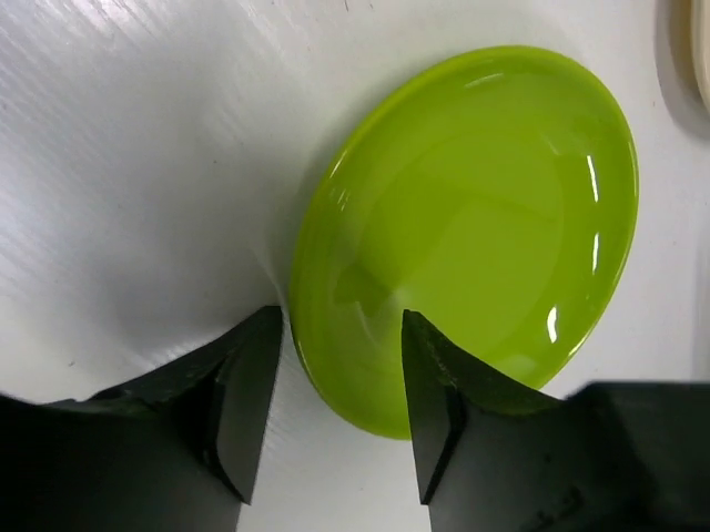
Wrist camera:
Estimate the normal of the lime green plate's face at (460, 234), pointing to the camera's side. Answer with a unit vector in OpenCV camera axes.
(0.40, 0.38, -0.84)
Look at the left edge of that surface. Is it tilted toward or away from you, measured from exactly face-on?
toward
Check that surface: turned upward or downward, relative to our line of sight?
down
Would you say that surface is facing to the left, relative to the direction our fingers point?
no
